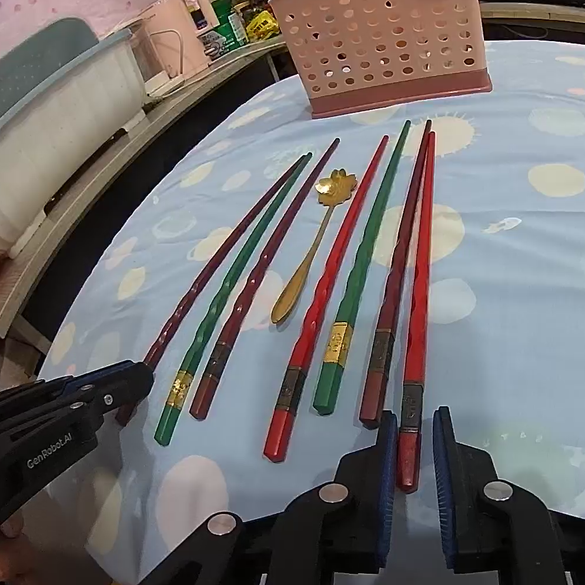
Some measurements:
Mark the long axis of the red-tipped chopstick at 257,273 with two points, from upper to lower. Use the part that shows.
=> 338,138 and 196,418
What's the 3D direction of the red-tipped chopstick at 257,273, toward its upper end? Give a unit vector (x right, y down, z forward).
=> [0.33, -0.78, 0.53]
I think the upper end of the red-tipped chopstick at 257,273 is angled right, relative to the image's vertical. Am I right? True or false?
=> True
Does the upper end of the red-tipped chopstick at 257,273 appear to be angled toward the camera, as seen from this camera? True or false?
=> False
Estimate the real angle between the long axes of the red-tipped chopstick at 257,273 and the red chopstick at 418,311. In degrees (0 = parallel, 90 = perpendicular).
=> 5 deg
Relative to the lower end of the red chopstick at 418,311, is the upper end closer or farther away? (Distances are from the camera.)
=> Farther away
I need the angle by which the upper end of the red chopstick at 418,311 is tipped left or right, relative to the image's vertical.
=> 4 deg right
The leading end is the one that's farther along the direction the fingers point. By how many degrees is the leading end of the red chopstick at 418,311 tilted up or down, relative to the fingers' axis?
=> 42 deg up
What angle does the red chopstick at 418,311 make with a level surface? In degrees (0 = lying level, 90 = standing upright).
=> 1 deg
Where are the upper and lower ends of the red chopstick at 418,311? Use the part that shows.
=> 432,131 and 405,492
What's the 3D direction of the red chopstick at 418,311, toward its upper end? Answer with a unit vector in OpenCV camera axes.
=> [0.26, -0.77, 0.58]
